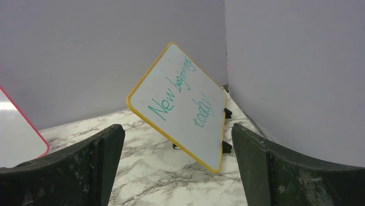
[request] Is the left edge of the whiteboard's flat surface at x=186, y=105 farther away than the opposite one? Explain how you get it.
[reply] Normal (right, down, forward): [0.65, -0.49, -0.58]
Result: No
